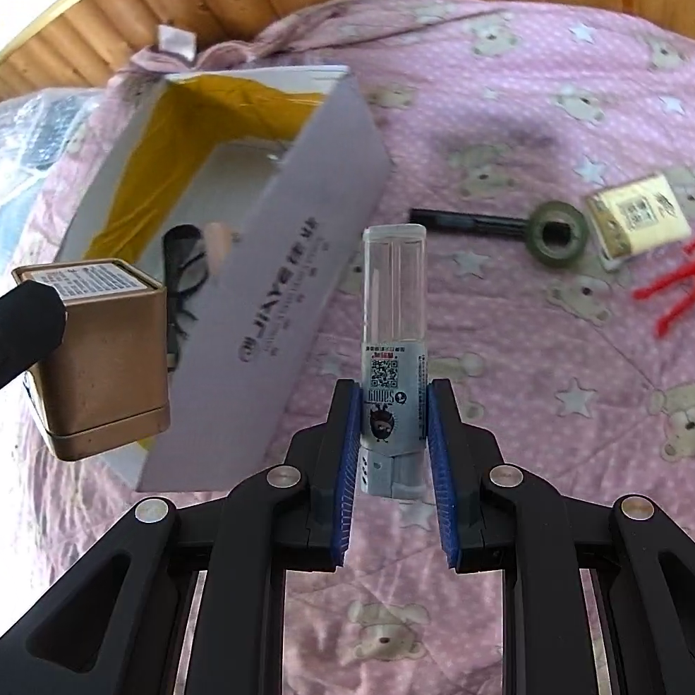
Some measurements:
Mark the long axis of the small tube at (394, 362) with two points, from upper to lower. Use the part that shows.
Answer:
(392, 224) and (395, 499)
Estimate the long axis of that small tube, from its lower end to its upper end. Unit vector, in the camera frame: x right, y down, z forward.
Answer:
x=0.01, y=-1.00, z=0.09
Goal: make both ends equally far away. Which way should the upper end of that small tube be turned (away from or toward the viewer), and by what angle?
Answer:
Turn it 4 deg toward the viewer.
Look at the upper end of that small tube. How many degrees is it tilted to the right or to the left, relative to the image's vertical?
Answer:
1 deg to the left.
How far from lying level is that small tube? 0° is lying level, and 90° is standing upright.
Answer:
9 deg.
